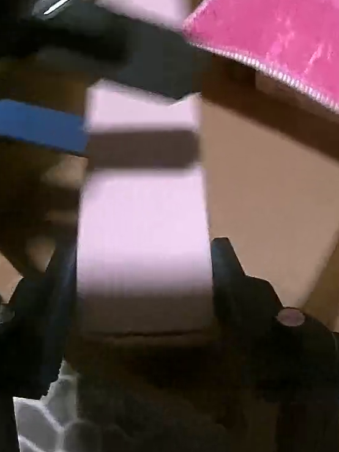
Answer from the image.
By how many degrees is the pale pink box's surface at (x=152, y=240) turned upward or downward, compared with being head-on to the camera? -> 22 degrees up
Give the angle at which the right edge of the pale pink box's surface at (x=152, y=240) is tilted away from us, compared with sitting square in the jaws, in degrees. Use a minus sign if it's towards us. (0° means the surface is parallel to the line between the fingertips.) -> -9
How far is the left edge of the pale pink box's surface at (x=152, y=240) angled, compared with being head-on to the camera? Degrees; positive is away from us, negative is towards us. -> 8
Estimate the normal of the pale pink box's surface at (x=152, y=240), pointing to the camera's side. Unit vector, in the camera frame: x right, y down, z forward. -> (-0.09, -0.41, -0.91)
